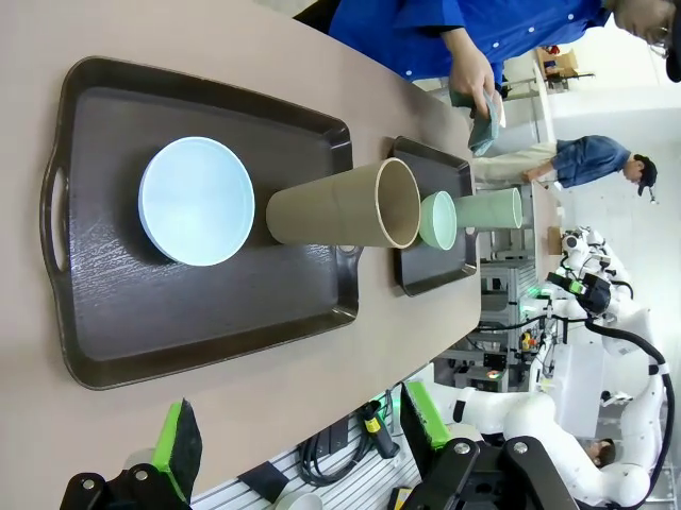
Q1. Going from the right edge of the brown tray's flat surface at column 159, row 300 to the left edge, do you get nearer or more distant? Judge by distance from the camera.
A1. nearer

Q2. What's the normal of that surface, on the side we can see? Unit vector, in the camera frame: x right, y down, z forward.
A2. [0.78, -0.03, -0.63]

